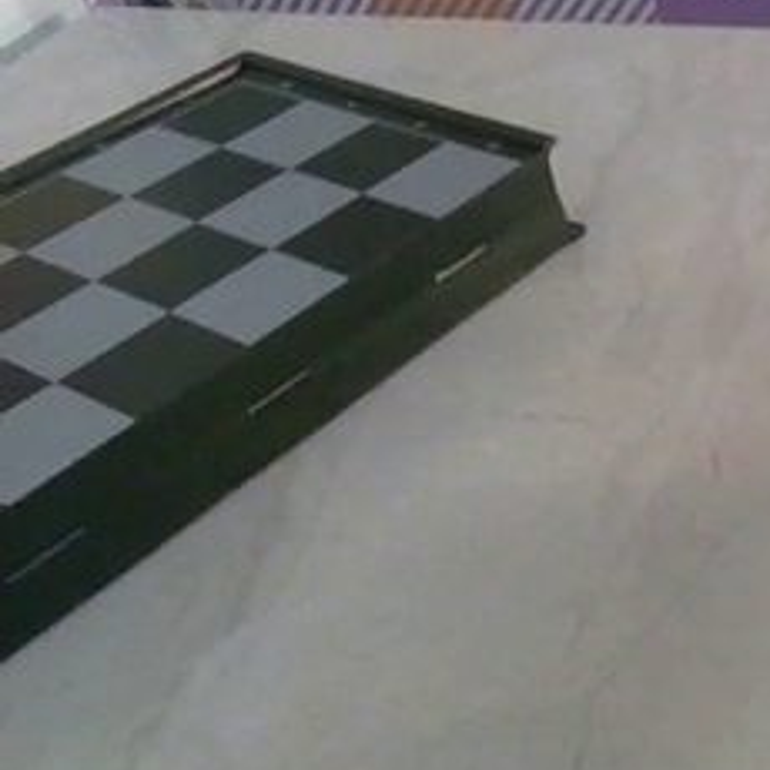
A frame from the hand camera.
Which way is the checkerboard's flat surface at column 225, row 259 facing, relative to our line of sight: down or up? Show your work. Normal (right, down, forward): (-0.33, -0.76, -0.56)
Result: Up.
